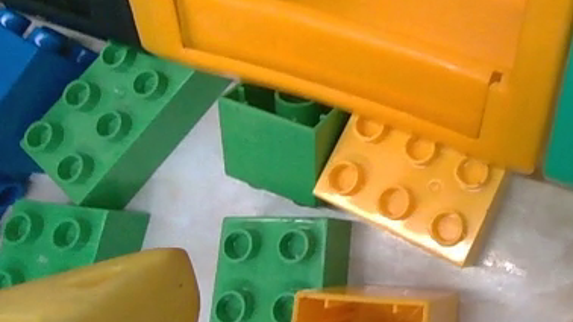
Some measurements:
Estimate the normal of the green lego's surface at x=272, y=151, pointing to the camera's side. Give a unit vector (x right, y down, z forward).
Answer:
(-0.56, 0.52, -0.64)
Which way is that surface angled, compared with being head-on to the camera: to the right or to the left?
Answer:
left
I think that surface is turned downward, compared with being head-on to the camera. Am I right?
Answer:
yep
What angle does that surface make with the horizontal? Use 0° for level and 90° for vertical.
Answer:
42°
